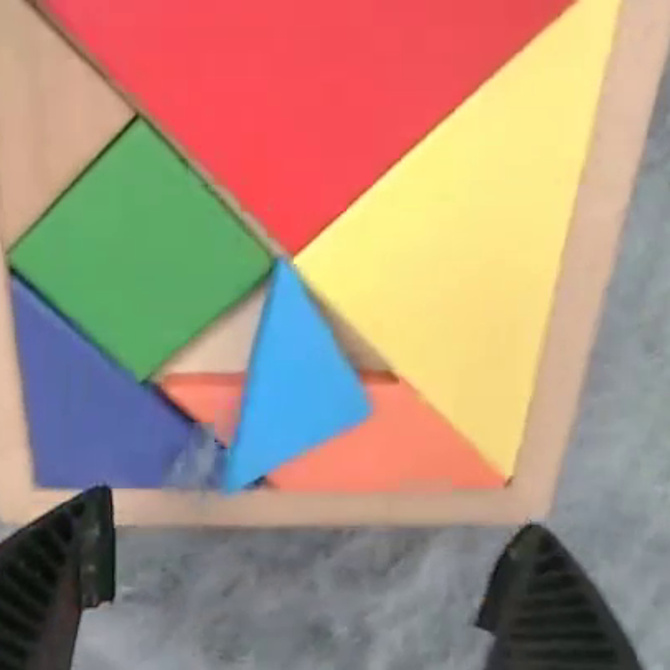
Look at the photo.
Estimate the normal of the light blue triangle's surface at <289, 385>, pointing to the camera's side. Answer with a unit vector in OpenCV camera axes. x=0.19, y=0.39, z=-0.90
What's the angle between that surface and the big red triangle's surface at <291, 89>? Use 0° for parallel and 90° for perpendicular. 1 degree
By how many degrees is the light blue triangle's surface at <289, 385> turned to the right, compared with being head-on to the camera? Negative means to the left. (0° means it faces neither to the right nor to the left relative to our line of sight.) 9
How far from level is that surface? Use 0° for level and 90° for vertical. 1 degree
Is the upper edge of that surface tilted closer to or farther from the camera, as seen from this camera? closer
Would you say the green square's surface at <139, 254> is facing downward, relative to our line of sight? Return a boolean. true
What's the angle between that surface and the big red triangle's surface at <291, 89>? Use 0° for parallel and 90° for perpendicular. 2 degrees
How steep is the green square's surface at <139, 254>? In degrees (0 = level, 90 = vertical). 2 degrees
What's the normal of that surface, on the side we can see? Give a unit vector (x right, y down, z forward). x=0.16, y=0.39, z=-0.91
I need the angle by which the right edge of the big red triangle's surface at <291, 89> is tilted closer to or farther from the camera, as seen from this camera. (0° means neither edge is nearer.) farther by 8 degrees
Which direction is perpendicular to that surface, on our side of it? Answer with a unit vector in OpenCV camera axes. x=0.19, y=0.38, z=-0.91
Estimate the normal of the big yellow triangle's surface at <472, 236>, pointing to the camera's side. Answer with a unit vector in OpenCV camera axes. x=0.19, y=0.39, z=-0.90
